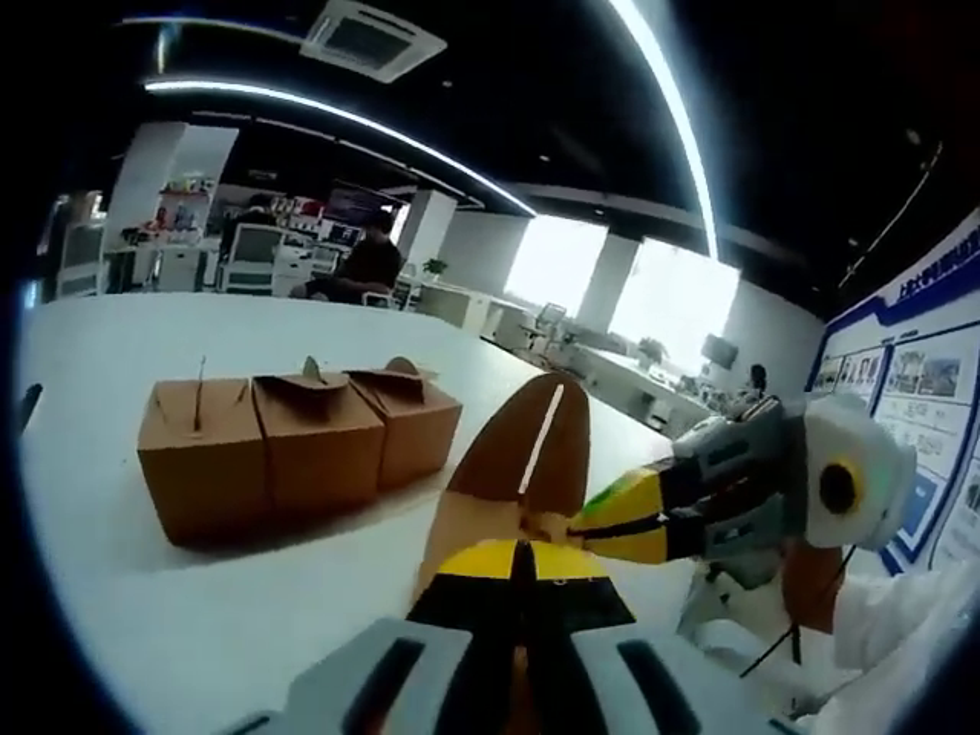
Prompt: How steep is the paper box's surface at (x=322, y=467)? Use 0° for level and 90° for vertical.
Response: 89°

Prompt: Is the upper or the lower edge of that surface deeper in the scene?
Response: The lower edge

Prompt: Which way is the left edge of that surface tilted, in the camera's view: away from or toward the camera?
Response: Toward the camera

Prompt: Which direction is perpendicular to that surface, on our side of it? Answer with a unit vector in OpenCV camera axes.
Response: (0.71, 0.38, -0.60)

